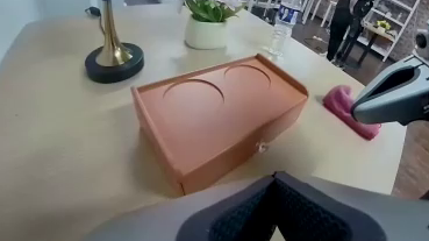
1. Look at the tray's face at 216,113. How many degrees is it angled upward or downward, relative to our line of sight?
42 degrees upward
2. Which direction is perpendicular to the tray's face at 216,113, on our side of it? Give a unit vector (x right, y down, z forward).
x=0.08, y=-0.64, z=-0.76
